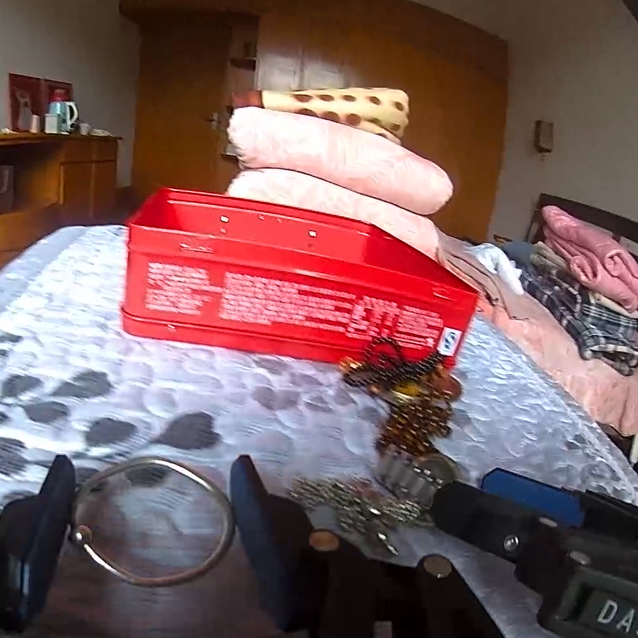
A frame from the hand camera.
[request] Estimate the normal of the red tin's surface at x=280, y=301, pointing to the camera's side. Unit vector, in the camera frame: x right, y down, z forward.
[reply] [0.25, 0.40, -0.88]
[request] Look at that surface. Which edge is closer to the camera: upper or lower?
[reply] upper
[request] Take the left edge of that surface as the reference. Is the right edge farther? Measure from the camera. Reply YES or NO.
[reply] YES
